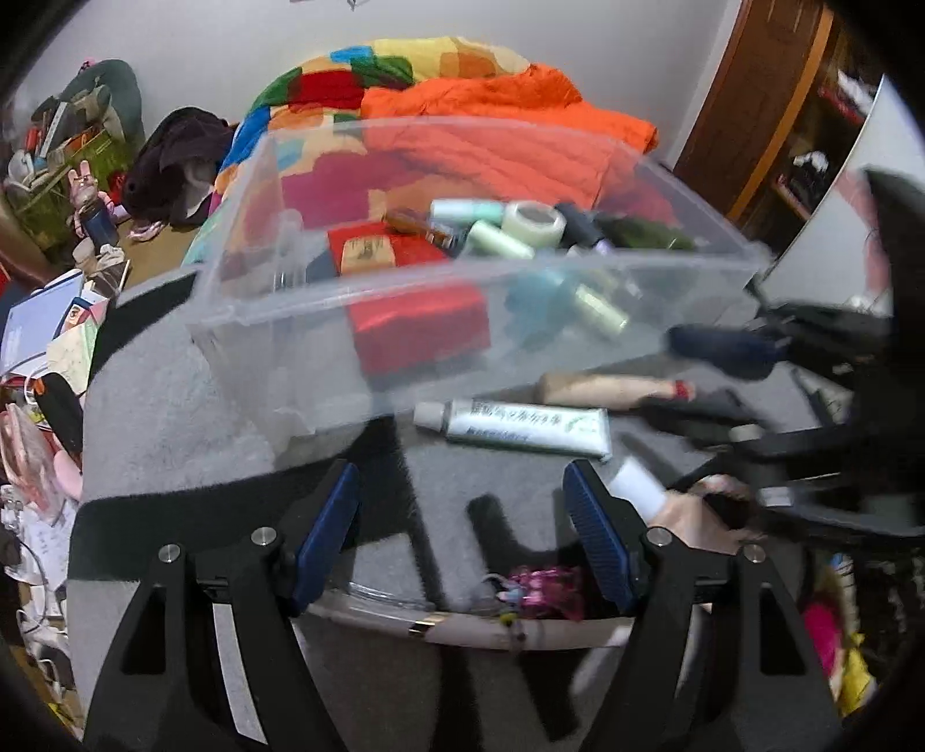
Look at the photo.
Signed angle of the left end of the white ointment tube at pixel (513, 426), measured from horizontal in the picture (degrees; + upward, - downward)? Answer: 6
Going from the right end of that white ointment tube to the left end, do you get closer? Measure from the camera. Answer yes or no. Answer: yes
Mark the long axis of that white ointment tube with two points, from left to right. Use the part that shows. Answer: (413, 415) and (613, 435)
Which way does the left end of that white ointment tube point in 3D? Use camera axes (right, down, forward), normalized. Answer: (-0.98, -0.13, -0.12)
